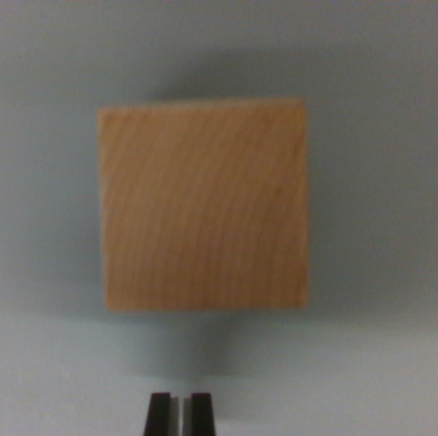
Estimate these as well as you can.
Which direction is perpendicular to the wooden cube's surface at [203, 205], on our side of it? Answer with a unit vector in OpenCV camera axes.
(0.04, 0.08, -1.00)
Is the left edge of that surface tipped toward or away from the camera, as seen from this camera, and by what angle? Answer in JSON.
{"direction": "toward", "degrees": 1}
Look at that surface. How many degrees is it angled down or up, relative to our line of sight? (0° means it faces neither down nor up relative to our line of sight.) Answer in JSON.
{"direction": "down", "degrees": 3}
